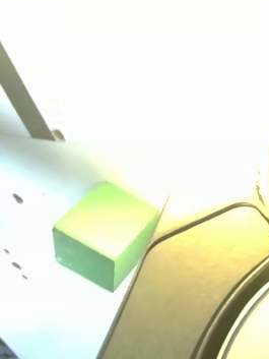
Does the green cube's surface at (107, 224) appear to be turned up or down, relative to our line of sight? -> Up.
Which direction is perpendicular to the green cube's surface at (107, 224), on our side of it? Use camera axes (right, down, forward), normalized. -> [0.02, -0.61, -0.80]
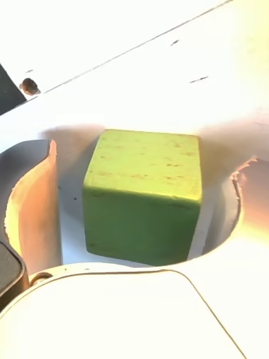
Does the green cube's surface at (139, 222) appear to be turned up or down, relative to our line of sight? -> Down.
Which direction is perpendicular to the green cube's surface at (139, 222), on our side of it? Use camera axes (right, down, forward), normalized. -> [-0.12, 0.62, -0.77]
